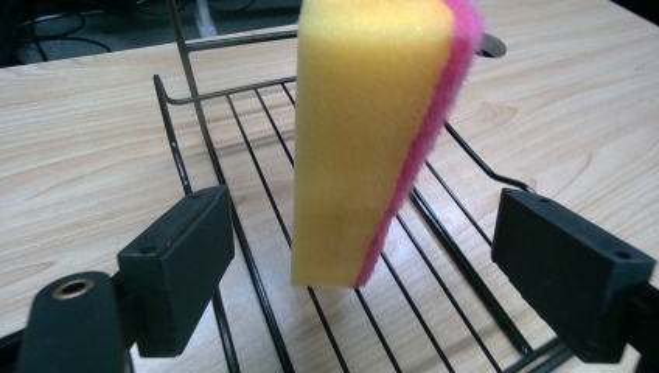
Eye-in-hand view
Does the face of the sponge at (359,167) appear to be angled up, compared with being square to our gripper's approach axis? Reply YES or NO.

NO

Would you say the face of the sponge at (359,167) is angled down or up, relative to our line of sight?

Down.

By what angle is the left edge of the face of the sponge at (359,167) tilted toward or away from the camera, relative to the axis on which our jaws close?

8 degrees away from the camera.

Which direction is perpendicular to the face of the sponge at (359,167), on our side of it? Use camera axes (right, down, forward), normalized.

[-0.13, 0.77, -0.62]

